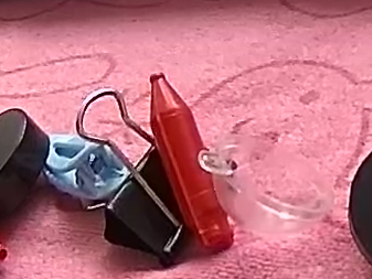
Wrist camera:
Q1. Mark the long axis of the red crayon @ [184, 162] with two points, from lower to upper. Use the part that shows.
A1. [216, 251] and [156, 73]

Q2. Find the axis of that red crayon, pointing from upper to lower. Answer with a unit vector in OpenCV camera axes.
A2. x=0.31, y=0.89, z=-0.33

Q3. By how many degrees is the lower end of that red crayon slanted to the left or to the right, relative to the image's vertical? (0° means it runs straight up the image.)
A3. 19 degrees right

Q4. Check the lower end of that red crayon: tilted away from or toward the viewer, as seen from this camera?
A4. toward

